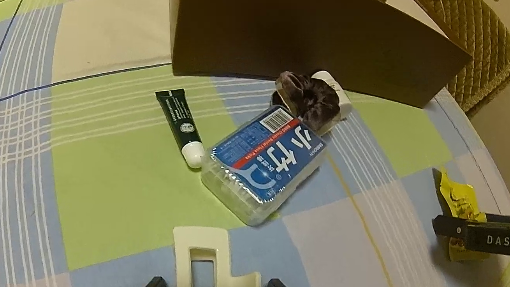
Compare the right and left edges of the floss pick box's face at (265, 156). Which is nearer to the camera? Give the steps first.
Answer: Normal (right, down, forward): (0.28, -0.59, -0.75)
Result: left
